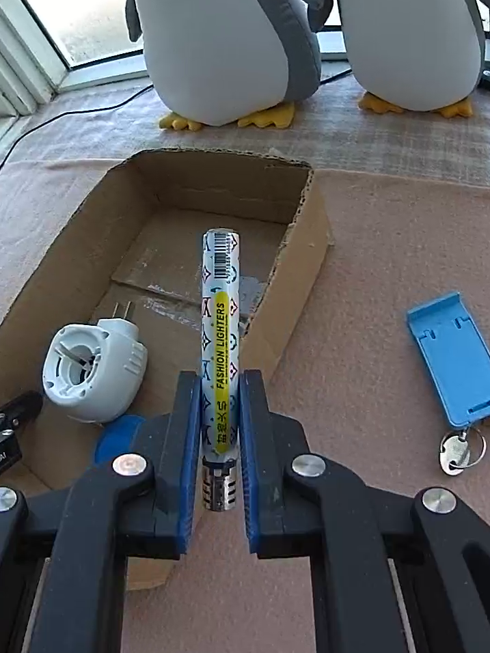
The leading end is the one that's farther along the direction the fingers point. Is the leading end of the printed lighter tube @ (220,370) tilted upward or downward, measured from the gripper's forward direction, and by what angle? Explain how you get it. Ends: upper (222,229); lower (219,510)
Axis, lower to upper (right, down, forward): (0.01, -1.00, -0.03)
Fingers: (-0.06, -0.37, 0.93)
Result: 70° up
